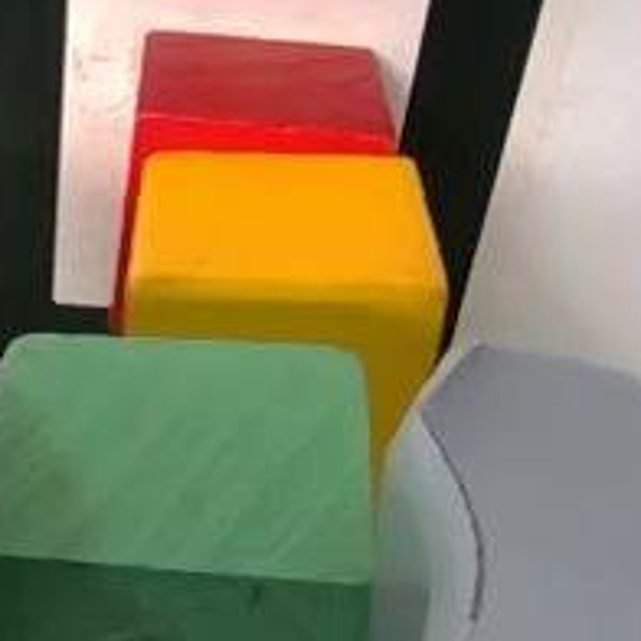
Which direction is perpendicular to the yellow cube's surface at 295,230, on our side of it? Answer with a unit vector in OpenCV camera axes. [0.13, -0.81, -0.58]
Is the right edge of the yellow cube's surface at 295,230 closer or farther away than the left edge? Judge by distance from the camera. Farther away.
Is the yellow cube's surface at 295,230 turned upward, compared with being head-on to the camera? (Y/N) Y
